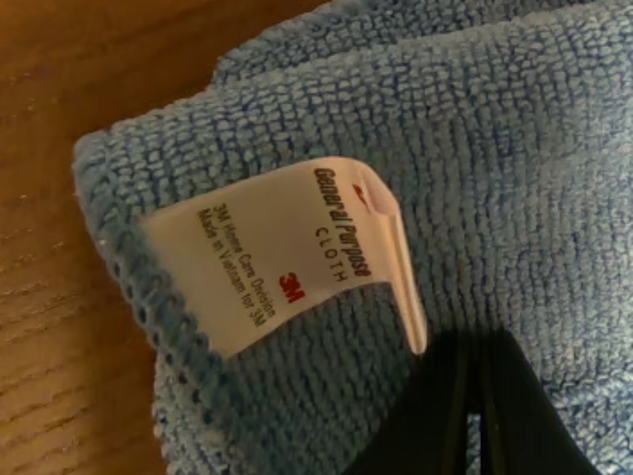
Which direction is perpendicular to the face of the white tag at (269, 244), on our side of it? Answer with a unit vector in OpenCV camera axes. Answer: [0.06, 0.42, -0.91]
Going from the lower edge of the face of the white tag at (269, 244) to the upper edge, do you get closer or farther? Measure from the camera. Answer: closer
